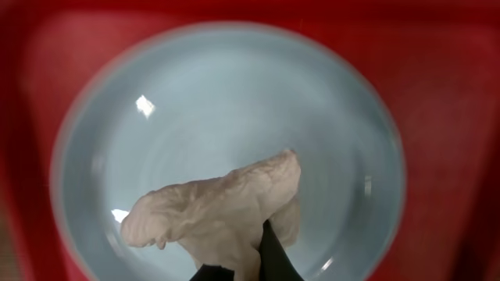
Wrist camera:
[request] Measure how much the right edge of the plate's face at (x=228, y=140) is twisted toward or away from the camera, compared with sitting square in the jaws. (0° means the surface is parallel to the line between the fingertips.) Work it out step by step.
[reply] Normal (right, down, forward): (0.06, 0.31, -0.95)
Line between the fingertips: (1.00, 0.01, 0.00)
Result: Away from the camera by 4°
